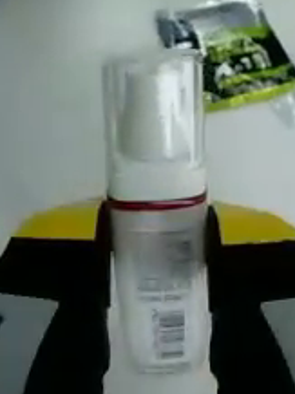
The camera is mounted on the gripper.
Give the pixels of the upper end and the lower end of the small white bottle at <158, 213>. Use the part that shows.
<151, 51> and <166, 370>
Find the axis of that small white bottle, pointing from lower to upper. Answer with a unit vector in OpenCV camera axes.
(-0.05, -0.92, -0.38)
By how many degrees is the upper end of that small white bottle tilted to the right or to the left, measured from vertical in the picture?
Left by 3 deg.
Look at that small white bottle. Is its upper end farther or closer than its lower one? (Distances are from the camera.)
Closer.
